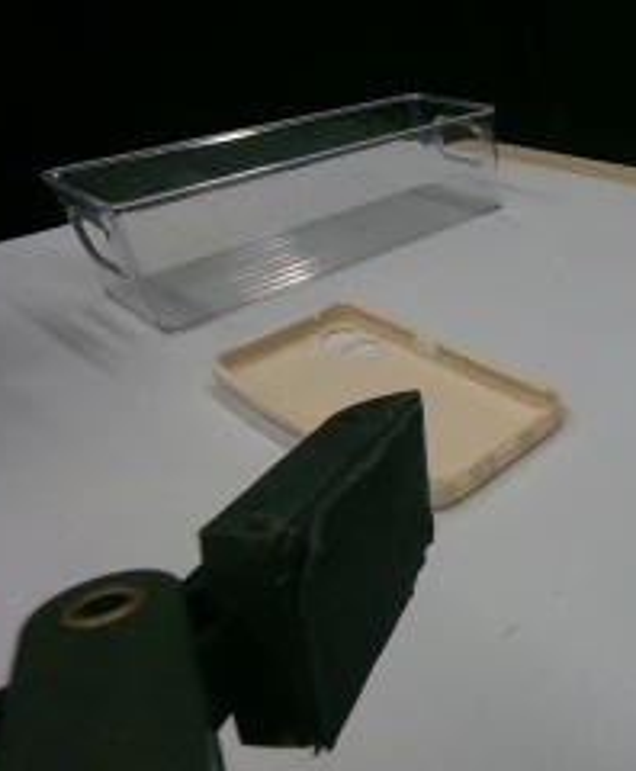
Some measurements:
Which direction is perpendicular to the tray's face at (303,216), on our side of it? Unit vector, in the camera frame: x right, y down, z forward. x=0.55, y=0.39, z=-0.74
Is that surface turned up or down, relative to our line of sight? Down
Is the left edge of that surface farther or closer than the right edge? Closer
